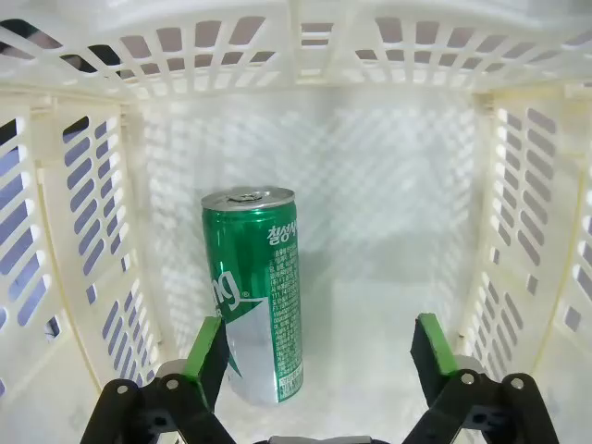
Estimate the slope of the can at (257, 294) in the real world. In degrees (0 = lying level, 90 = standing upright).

0°.

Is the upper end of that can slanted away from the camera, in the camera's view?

No.

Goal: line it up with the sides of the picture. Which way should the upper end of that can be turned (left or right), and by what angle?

Turn it right by 6°.

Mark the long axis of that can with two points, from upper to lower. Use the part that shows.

(247, 186) and (270, 402)

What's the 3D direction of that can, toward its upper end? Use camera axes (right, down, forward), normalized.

[-0.05, -0.96, -0.27]

